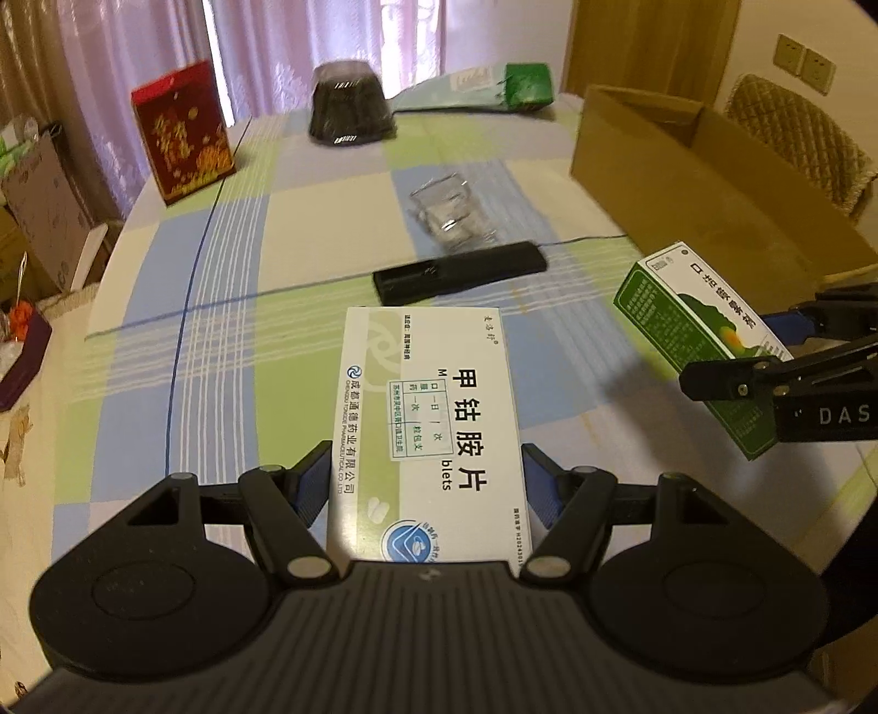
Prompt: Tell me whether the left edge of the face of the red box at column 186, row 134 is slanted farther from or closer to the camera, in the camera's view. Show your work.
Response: Normal (right, down, forward): [0.66, 0.62, -0.42]
Result: closer

